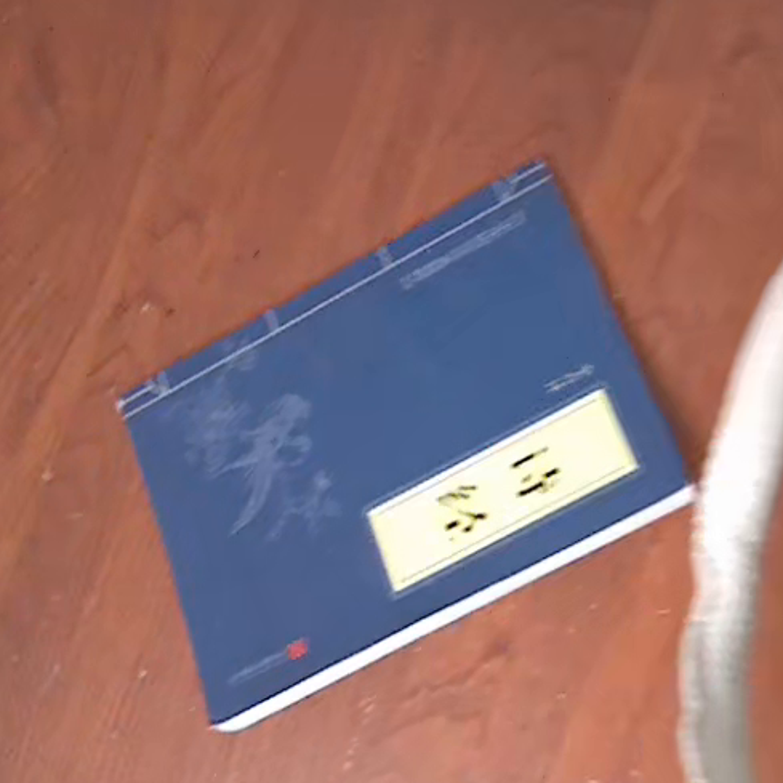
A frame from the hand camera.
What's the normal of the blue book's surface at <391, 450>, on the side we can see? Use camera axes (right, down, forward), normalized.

(-0.33, -0.27, -0.90)

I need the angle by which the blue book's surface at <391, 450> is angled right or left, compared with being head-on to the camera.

left by 20°

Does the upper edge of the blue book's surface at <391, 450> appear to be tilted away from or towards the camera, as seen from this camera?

away

